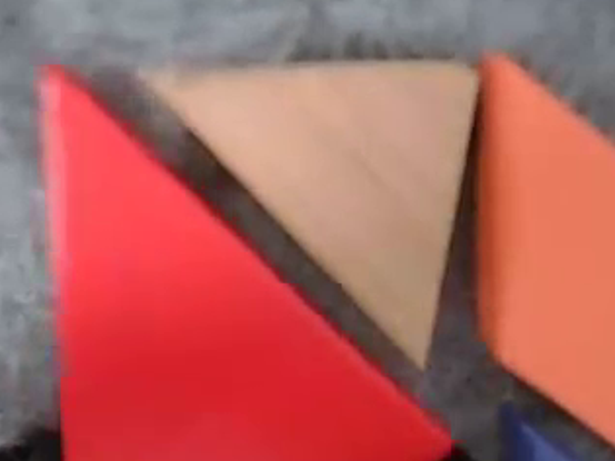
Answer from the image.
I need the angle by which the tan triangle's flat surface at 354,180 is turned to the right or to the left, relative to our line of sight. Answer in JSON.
{"direction": "right", "degrees": 12}
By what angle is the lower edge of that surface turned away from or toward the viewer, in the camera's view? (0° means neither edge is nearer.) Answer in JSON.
{"direction": "away", "degrees": 15}
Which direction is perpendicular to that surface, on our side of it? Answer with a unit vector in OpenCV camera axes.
(0.16, 0.31, -0.94)
